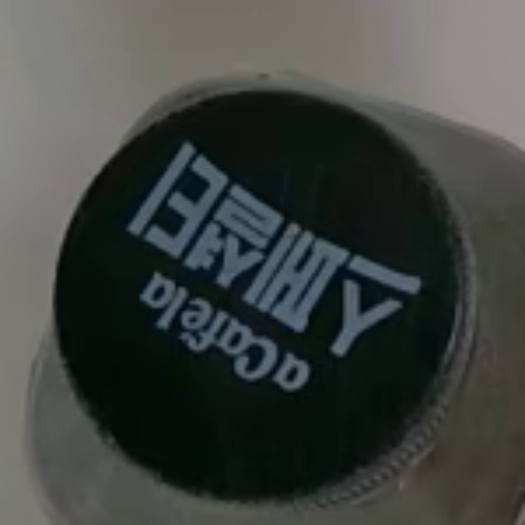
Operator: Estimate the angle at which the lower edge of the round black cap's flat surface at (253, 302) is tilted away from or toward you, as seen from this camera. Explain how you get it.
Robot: Normal (right, down, forward): (-0.13, -0.10, -0.99)
Result: toward by 4 degrees
